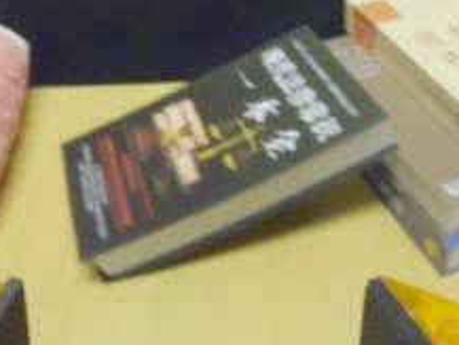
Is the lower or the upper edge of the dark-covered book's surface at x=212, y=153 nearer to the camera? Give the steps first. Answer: Normal (right, down, forward): [-0.38, -0.58, -0.72]
Result: the lower edge
